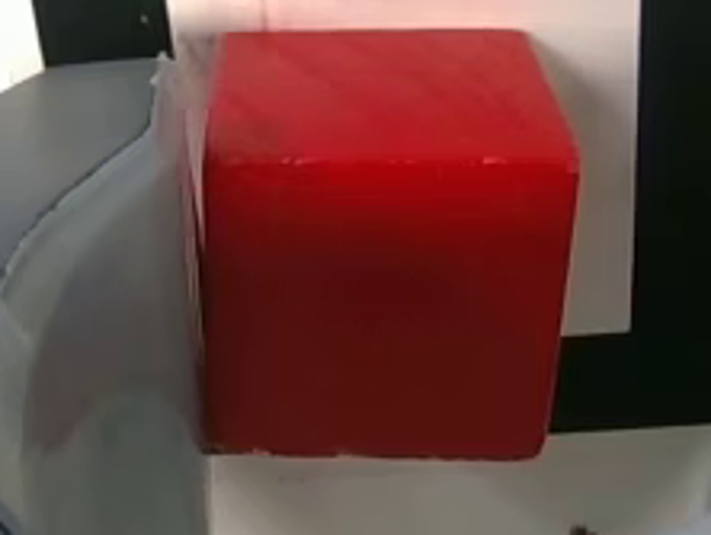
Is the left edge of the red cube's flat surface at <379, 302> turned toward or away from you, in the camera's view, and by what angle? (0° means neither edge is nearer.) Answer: 3 degrees toward
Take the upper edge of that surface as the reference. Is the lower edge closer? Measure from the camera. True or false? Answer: false
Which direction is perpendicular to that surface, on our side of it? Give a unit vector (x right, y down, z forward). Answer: (0.02, 0.44, -0.90)
